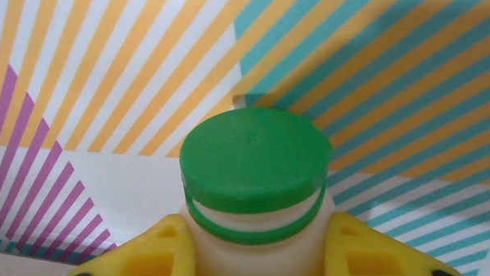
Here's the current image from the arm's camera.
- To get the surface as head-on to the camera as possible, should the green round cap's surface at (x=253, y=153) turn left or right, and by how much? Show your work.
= Normal (right, down, forward): x=-0.05, y=-0.78, z=-0.62
Result: turn it 3° right
